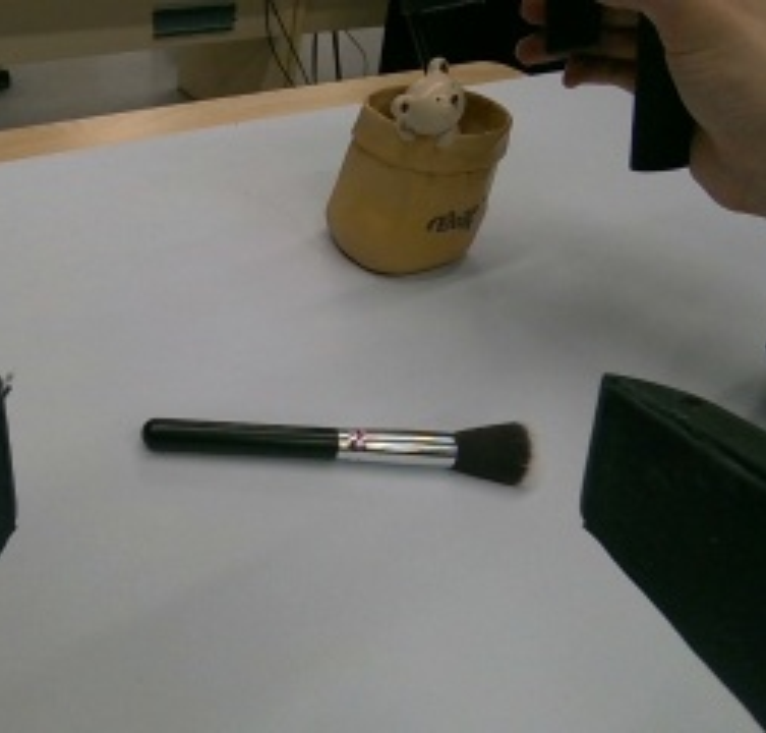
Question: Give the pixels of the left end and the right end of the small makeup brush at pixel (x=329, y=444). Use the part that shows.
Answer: (x=144, y=434) and (x=529, y=454)

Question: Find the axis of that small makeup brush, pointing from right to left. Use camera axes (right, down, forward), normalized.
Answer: x=-0.97, y=-0.06, z=-0.23

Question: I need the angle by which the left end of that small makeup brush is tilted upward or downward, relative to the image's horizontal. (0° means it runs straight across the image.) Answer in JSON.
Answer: {"direction": "up", "degrees": 3}

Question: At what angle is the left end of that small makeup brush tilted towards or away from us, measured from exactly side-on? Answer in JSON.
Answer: {"direction": "towards", "degrees": 10}

